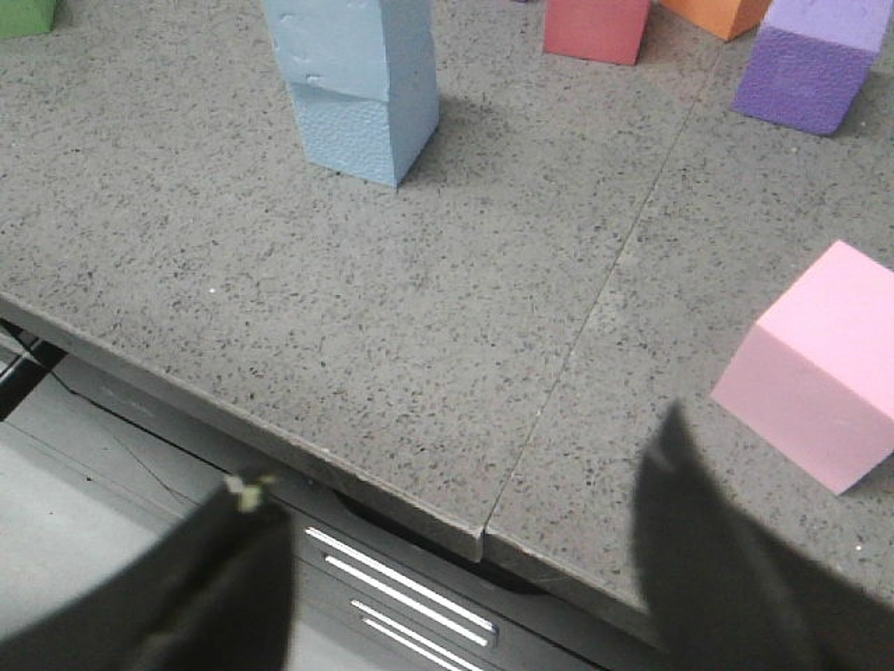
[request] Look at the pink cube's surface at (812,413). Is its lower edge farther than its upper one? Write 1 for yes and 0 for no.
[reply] 1
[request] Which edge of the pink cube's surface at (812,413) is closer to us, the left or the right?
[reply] Right
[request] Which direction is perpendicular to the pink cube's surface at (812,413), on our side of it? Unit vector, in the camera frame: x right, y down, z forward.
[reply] (-0.75, 0.57, -0.34)
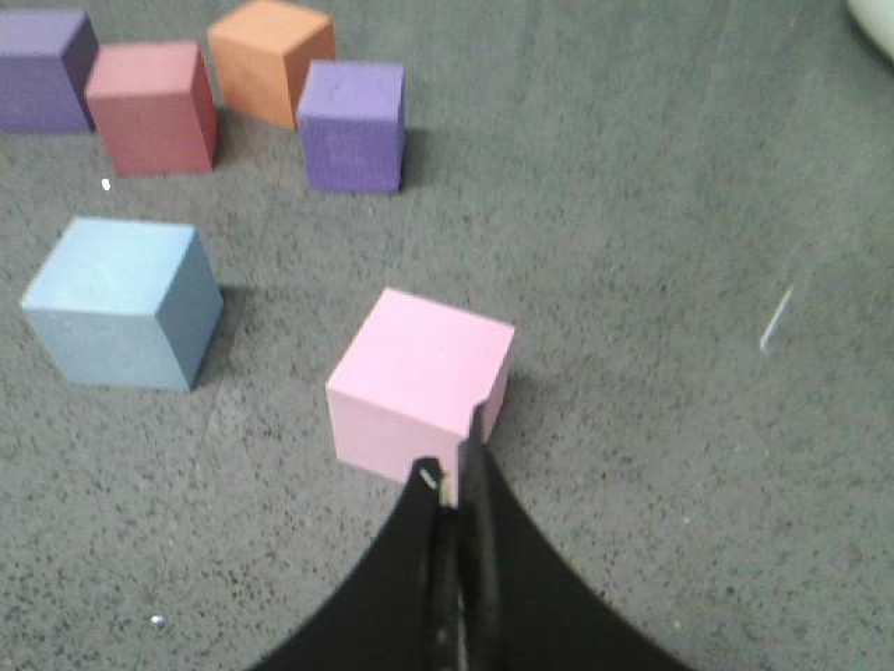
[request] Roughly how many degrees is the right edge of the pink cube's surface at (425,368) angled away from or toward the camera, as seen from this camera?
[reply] Away by 2°
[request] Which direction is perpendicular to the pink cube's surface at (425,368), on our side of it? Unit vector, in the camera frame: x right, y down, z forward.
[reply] (0.05, -0.65, -0.76)
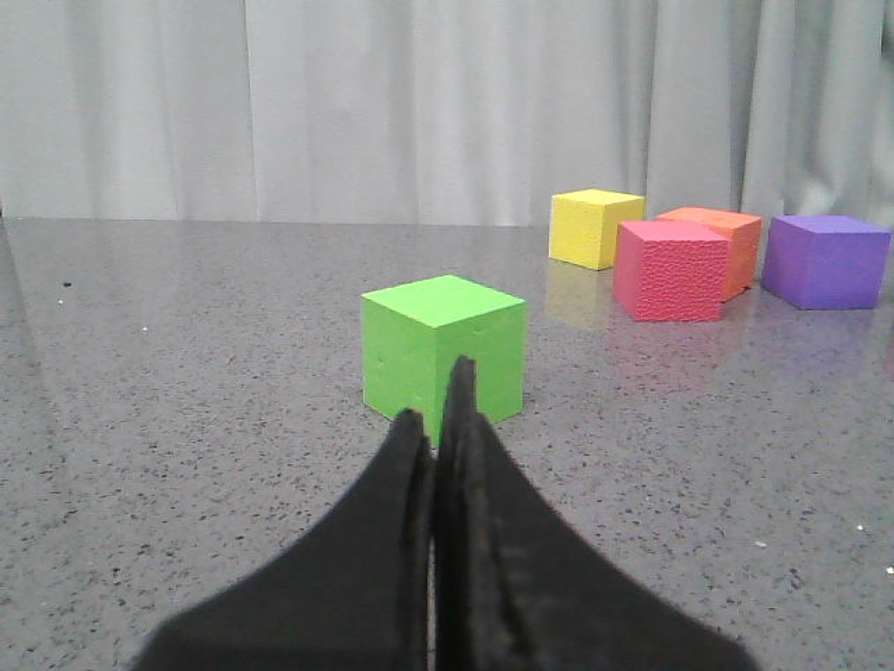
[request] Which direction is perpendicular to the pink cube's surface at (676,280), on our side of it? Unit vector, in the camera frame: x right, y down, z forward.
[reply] (0.04, 0.37, -0.93)
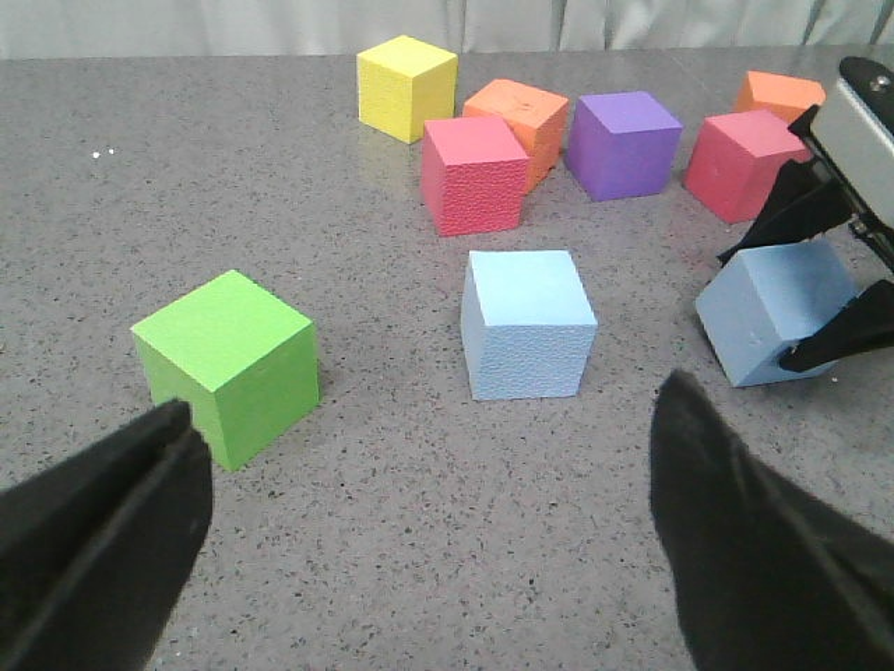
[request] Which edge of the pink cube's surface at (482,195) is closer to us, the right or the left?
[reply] Left
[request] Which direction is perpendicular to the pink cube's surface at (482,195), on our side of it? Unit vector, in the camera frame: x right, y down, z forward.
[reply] (0.25, 0.70, -0.66)
